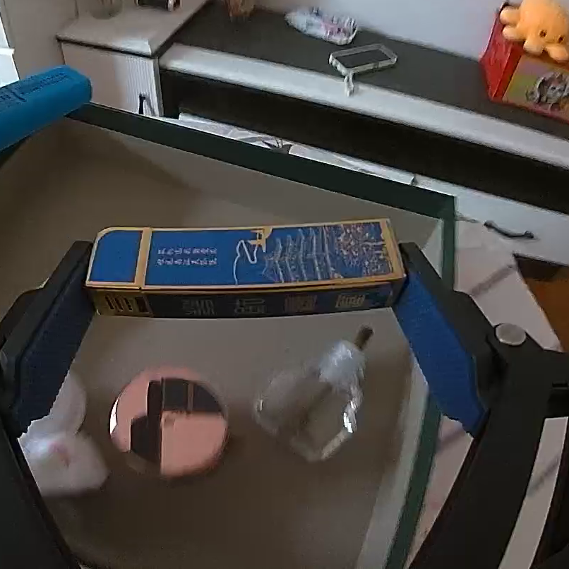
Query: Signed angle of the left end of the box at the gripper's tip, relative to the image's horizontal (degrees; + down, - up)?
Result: 2
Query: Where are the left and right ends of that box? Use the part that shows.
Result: (86, 272) and (402, 261)
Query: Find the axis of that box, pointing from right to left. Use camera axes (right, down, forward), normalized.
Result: (-1.00, 0.05, -0.08)
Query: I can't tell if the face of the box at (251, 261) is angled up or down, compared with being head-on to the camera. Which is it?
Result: up
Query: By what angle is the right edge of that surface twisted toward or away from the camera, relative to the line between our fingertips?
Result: 2° toward the camera
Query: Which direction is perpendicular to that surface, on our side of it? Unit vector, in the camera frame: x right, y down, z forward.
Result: (0.05, -0.52, -0.85)
